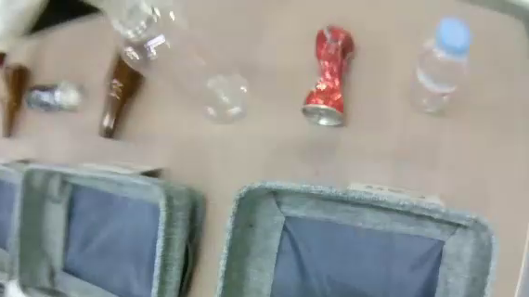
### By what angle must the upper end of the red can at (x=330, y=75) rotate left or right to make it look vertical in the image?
Turn it 10 degrees left

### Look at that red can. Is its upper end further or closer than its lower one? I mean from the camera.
Further

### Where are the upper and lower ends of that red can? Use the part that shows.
(x=339, y=26) and (x=321, y=124)

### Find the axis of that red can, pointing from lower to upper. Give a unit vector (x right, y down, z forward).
(0.23, -0.94, 0.24)

